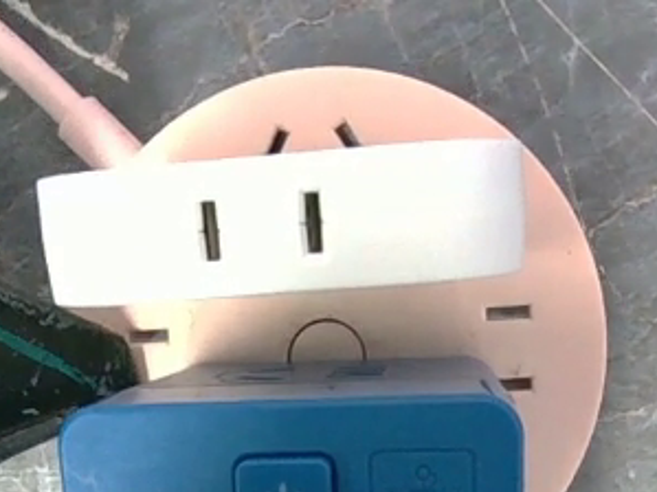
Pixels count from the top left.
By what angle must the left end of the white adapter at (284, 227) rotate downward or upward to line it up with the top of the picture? Turn it 6° upward.
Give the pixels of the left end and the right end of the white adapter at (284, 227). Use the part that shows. (44, 252) and (523, 204)
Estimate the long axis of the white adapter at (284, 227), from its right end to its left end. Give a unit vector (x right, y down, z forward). (-1.00, 0.09, -0.01)
